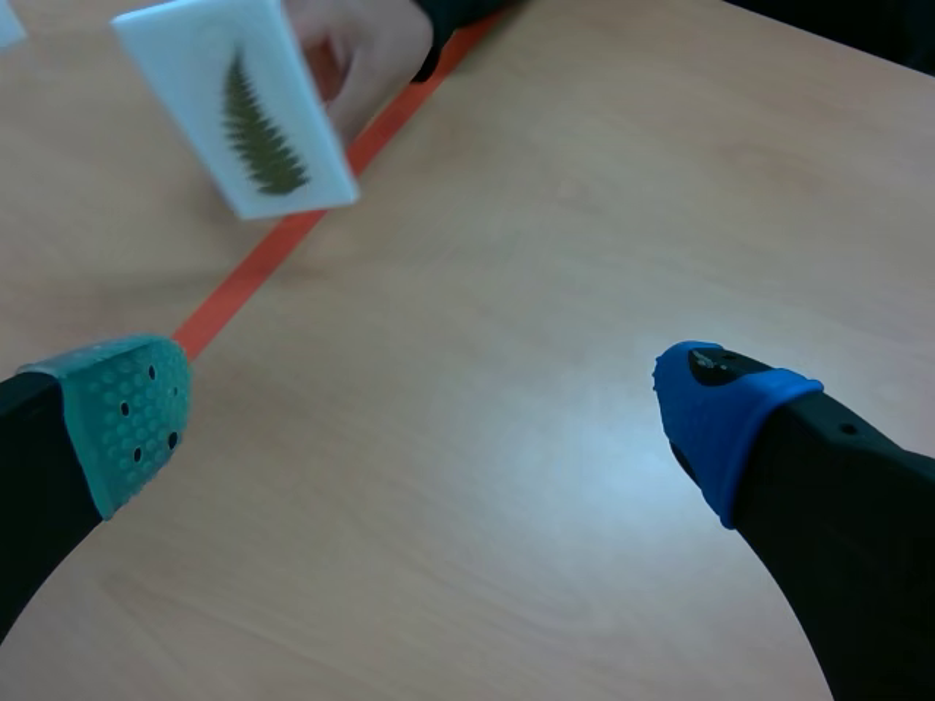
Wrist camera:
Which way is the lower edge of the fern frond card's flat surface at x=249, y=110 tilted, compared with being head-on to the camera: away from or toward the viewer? Away
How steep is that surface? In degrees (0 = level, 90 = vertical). 82 degrees
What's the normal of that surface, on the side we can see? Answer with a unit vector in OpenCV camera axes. x=-0.03, y=0.82, z=-0.58
